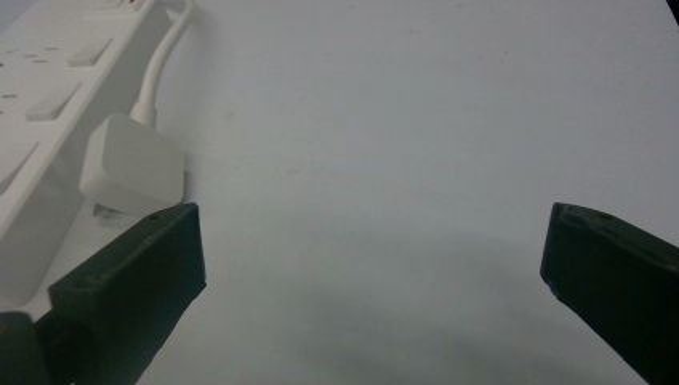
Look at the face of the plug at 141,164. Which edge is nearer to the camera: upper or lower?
The lower edge.
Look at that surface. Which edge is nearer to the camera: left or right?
The left edge.
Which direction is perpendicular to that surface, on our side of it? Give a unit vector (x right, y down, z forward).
(0.82, -0.43, -0.37)
